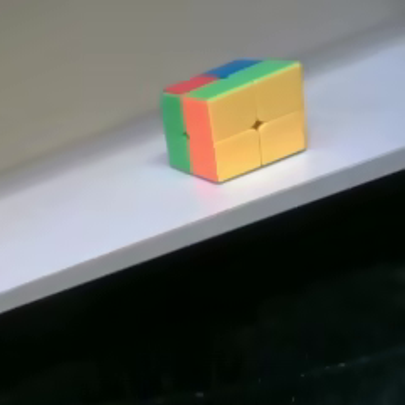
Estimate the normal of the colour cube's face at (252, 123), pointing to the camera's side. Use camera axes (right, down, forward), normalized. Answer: x=0.51, y=0.31, z=-0.80
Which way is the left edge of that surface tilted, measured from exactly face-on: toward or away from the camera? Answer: Toward the camera.
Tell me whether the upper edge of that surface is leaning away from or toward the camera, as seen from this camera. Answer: Toward the camera.
